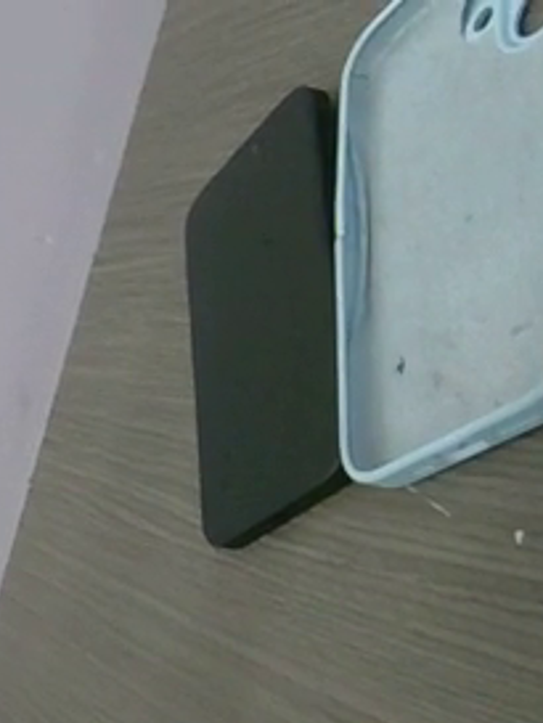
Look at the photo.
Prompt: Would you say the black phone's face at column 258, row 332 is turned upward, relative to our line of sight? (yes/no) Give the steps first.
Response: Normal (right, down, forward): x=-0.83, y=-0.22, z=-0.52
Result: yes

